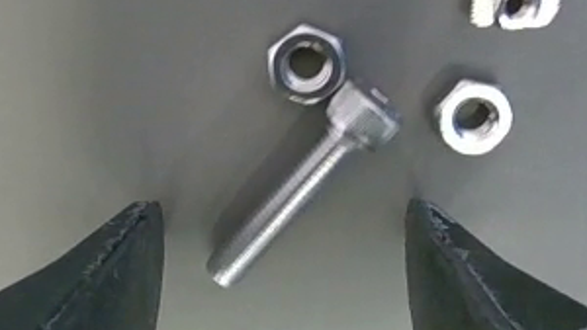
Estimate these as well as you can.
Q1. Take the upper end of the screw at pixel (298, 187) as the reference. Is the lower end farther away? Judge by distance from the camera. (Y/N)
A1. Y

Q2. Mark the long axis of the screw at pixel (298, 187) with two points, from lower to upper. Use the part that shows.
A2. (214, 280) and (382, 94)

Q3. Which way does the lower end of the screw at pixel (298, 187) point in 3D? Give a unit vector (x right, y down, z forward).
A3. (-0.64, 0.72, 0.26)

